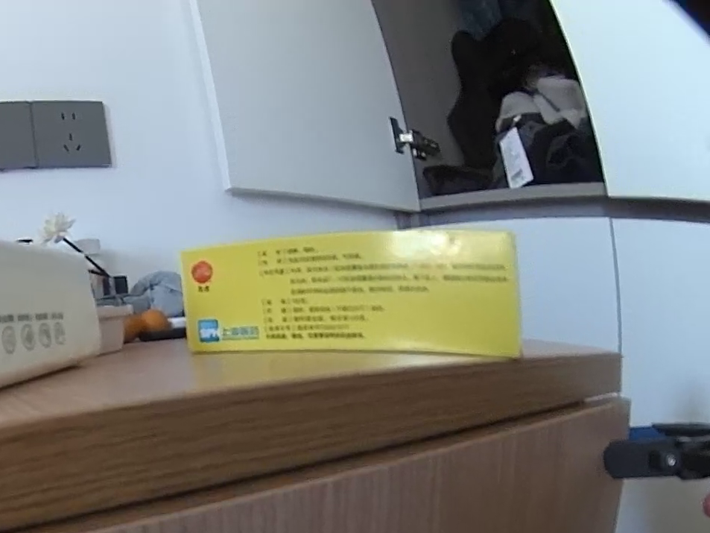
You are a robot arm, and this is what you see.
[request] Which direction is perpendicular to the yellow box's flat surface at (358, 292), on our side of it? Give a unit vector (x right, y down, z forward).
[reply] (-0.22, -0.06, -0.97)
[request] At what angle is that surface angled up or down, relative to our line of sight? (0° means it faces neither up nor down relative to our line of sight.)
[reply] Up by 1°
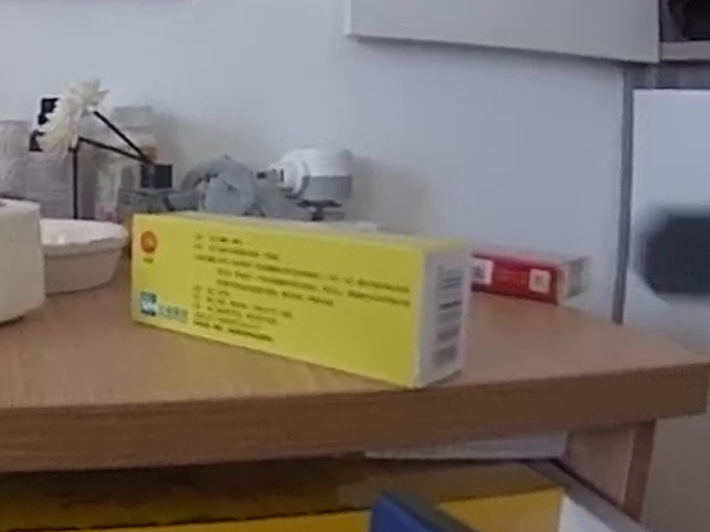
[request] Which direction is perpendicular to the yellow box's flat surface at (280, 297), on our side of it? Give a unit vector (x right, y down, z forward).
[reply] (-0.57, 0.09, -0.81)
